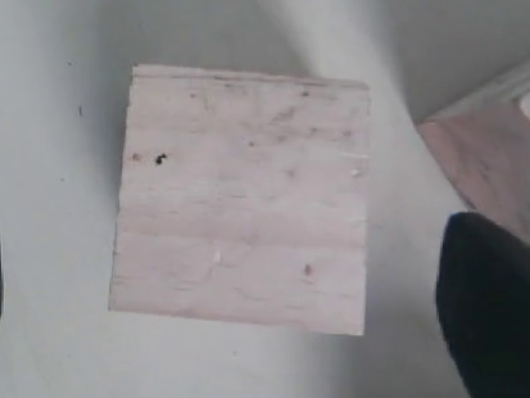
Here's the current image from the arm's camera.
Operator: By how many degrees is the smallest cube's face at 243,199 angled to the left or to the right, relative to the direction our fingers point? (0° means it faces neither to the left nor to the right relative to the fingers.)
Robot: To the left by 3°
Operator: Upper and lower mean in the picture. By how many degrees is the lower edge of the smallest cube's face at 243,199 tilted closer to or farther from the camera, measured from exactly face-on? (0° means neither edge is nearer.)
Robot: Farther from the camera by 1°
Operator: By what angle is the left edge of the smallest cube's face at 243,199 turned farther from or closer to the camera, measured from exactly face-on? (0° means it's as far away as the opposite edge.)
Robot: Closer to the camera by 1°
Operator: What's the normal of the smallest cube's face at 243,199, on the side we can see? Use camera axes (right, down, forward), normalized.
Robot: (0.05, 0.02, -1.00)
